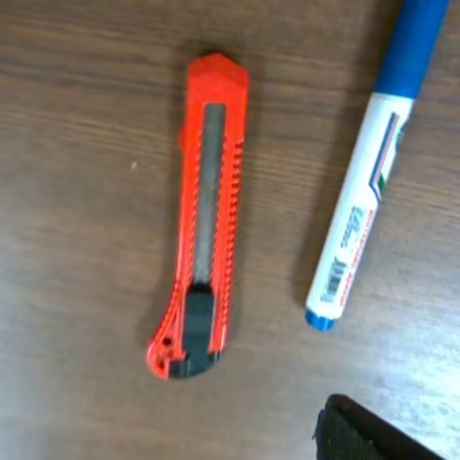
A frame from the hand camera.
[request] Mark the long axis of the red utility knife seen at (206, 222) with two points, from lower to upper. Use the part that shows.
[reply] (191, 382) and (220, 54)
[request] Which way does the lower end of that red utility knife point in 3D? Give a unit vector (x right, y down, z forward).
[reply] x=-0.10, y=0.96, z=0.28
